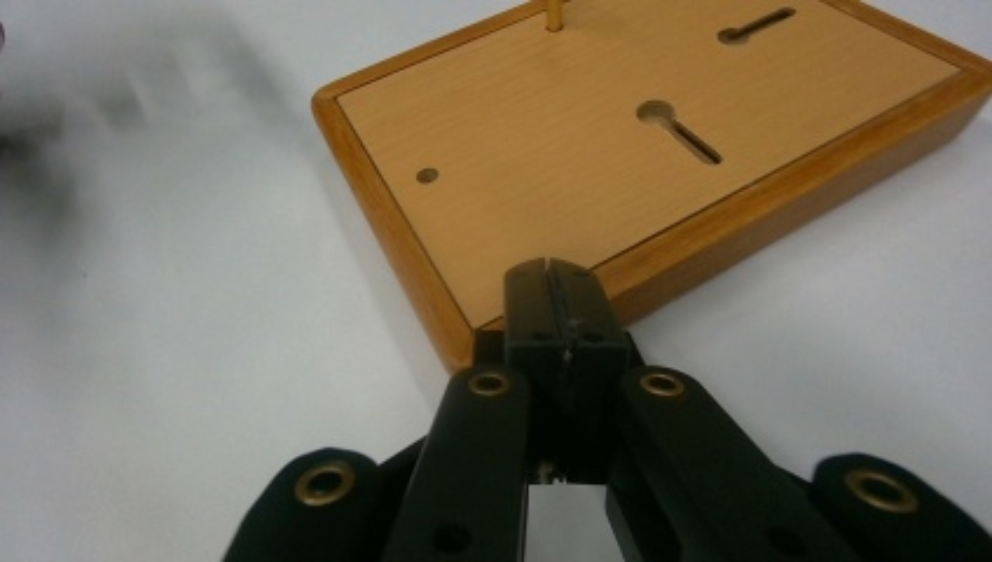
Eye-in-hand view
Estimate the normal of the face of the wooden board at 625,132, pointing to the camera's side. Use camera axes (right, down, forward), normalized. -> [-0.11, -0.55, -0.83]
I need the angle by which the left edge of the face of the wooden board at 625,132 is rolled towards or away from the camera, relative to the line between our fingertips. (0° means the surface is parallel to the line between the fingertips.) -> 7° away
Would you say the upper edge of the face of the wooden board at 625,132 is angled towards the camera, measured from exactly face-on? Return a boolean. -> False
